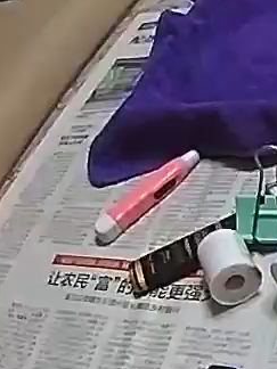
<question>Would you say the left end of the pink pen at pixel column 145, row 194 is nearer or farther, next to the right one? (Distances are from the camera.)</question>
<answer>nearer</answer>
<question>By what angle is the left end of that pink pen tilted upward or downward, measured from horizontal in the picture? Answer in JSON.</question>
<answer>{"direction": "down", "degrees": 39}</answer>
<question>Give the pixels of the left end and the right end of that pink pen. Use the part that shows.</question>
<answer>column 94, row 237 and column 198, row 153</answer>
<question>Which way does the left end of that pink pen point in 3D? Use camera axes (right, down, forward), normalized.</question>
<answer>(-0.79, 0.58, -0.21)</answer>
